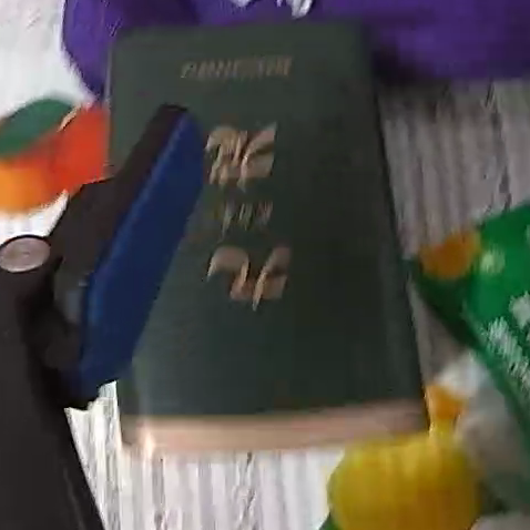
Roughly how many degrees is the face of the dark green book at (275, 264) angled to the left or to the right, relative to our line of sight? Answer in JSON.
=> {"direction": "left", "degrees": 2}
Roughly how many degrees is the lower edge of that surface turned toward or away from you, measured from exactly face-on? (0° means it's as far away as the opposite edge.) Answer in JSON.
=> {"direction": "toward", "degrees": 6}
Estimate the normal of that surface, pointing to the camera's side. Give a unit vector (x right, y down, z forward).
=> (-0.04, -0.11, -0.99)
